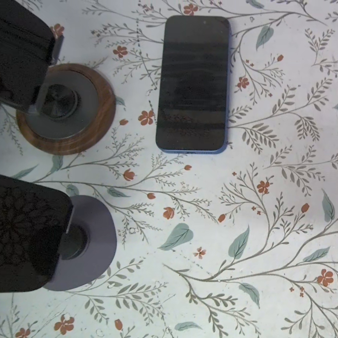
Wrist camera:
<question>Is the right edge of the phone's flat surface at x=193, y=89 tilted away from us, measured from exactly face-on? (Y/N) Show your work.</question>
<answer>Normal (right, down, forward): [-0.40, -0.31, -0.86]
Result: N</answer>
